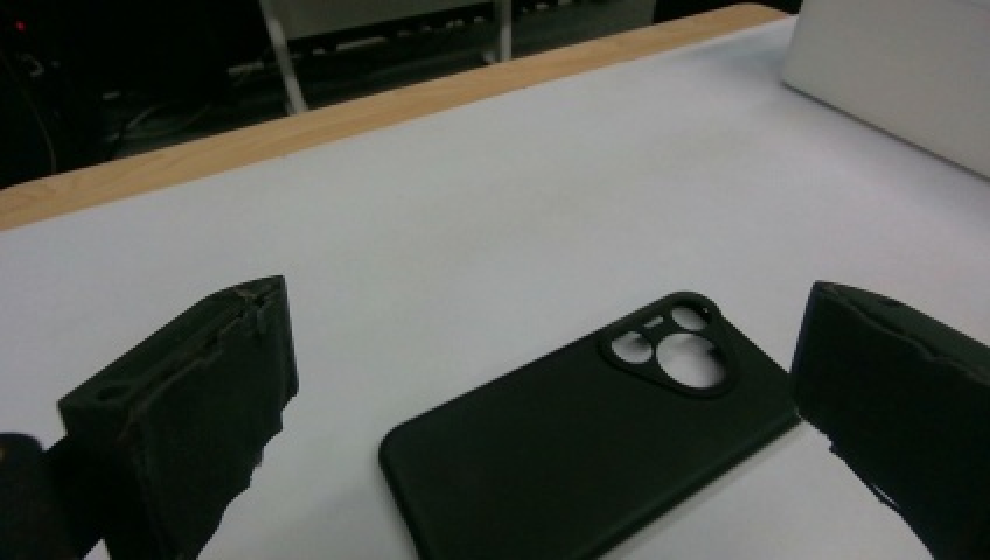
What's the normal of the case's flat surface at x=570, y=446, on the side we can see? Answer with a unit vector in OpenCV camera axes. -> x=0.00, y=-0.69, z=-0.72
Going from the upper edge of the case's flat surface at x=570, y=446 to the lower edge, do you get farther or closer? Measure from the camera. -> Closer
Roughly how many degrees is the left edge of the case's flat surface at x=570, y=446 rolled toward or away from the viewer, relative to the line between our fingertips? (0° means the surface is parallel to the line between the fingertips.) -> 0 degrees
